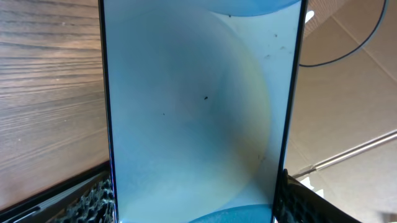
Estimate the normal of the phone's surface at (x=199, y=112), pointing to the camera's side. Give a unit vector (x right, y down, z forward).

x=-0.03, y=0.27, z=-0.96

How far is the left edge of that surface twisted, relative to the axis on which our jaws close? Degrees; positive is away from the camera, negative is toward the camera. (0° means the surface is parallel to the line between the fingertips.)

1

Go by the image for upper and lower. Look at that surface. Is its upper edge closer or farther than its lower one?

closer

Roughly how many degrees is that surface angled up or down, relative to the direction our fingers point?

up by 11°

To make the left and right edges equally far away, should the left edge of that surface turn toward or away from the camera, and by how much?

turn it toward the camera by 1°

